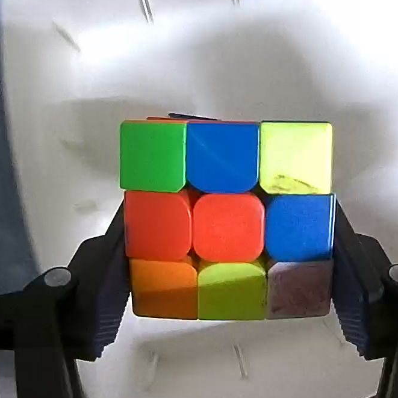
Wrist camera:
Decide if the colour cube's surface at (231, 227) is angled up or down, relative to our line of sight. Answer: down
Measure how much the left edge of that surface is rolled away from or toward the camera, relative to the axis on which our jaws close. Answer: 0°
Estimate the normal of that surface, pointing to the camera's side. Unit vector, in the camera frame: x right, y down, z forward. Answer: (-0.06, 0.23, -0.97)
